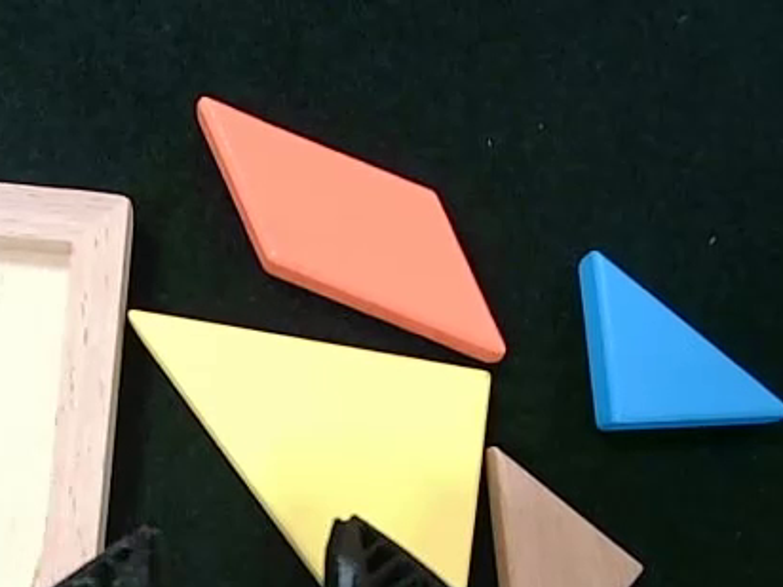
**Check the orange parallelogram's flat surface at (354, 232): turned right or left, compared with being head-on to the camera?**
Right

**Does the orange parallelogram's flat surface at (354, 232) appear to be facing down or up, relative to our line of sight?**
Up

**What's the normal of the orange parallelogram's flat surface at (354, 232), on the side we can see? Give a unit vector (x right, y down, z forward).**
[0.24, -0.33, -0.91]

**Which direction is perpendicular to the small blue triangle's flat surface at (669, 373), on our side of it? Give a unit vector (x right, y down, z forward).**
[0.19, -0.32, -0.93]

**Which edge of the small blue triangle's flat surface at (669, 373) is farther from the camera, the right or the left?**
Right

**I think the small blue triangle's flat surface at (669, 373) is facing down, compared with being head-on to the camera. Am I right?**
No

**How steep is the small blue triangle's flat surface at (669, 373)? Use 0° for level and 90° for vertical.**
2°

